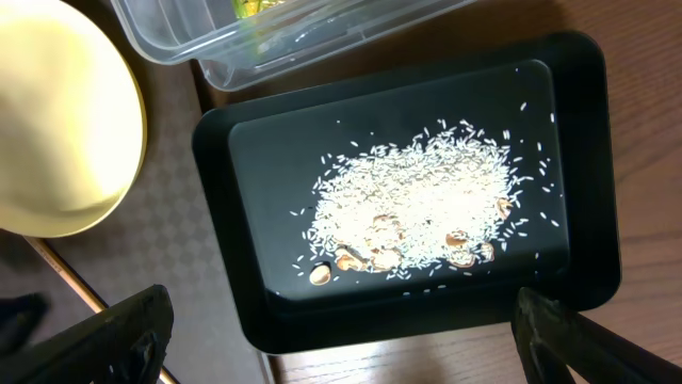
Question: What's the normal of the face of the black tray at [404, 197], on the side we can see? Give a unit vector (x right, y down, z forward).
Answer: (-0.07, 0.18, -0.98)

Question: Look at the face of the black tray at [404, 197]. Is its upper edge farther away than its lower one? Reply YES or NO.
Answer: NO

